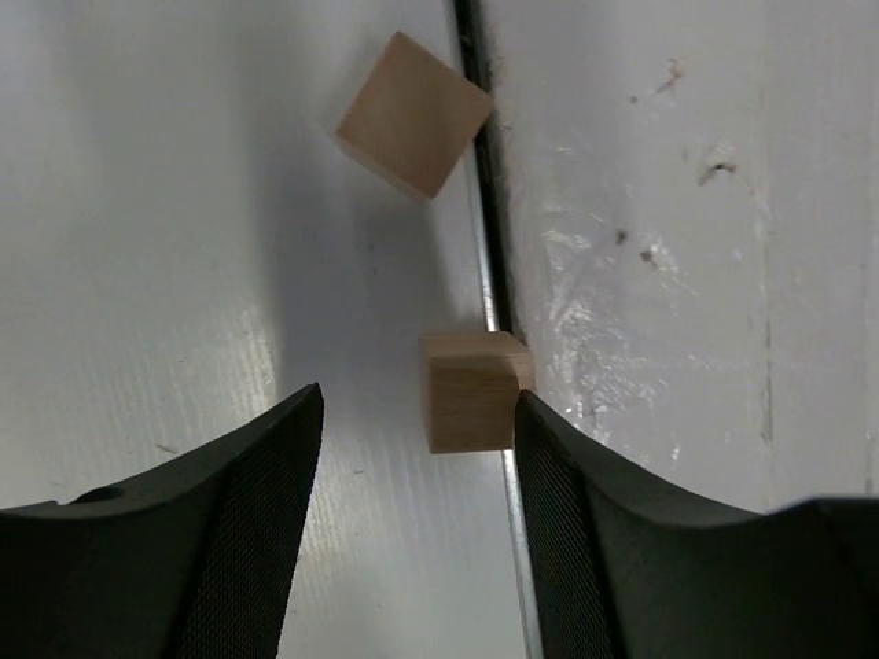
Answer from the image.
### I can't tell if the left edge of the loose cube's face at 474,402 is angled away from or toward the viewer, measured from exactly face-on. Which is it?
toward the viewer

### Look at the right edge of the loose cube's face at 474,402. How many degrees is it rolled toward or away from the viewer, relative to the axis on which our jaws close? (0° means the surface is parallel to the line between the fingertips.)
away from the viewer by 7 degrees

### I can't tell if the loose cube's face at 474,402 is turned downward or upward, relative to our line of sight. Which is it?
downward

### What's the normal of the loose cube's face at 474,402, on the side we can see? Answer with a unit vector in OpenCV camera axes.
[0.11, 0.19, -0.98]

